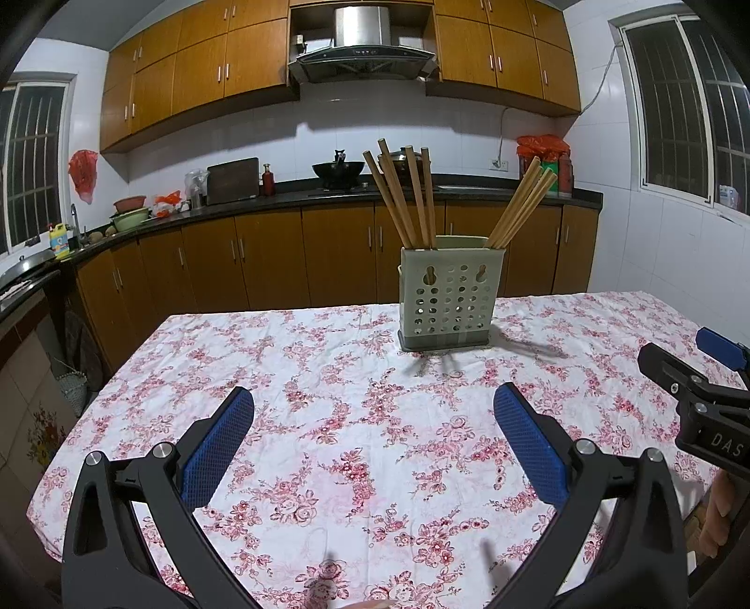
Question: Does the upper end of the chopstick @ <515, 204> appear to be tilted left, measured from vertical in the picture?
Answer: Nope.

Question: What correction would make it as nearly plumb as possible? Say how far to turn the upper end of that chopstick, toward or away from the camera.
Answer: Turn it 4° away from the camera.

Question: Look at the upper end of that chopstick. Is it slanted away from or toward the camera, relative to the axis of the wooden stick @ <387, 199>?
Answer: Away from the camera.

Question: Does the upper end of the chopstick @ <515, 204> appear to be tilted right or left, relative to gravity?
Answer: Right.

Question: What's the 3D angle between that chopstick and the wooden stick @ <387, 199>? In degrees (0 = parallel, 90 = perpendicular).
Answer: 43°.

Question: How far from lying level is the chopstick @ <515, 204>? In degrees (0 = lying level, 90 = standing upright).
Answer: 63°.

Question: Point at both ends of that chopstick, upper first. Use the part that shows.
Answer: <541, 159> and <487, 248>

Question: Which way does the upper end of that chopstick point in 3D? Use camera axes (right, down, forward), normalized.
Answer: x=0.35, y=-0.70, z=-0.63

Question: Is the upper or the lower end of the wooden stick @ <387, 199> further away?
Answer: The lower end.

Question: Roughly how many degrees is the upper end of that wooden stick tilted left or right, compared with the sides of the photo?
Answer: 23° left.

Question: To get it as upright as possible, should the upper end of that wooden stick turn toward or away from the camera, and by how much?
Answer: Turn it 19° away from the camera.

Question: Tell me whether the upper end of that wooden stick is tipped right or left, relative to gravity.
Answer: Left.

